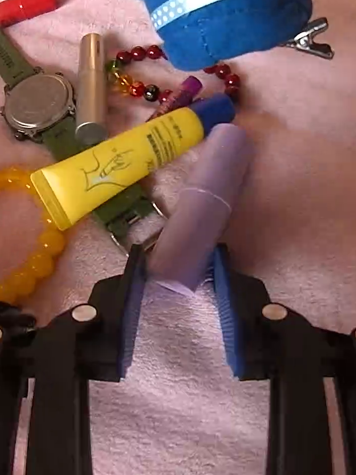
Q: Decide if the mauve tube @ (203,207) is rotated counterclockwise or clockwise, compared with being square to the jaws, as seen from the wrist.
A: CW.
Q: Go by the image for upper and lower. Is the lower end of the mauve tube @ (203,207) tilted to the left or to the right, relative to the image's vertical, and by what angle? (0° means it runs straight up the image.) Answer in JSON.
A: {"direction": "left", "degrees": 24}
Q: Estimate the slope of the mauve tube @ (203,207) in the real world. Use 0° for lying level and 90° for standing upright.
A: 6°.
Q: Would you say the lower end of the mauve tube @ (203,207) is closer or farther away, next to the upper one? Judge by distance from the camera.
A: Closer.
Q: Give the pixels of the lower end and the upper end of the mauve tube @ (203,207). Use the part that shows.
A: (165,287) and (238,126)
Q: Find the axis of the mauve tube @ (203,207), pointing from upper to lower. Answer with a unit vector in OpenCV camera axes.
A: [-0.40, 0.85, -0.34]
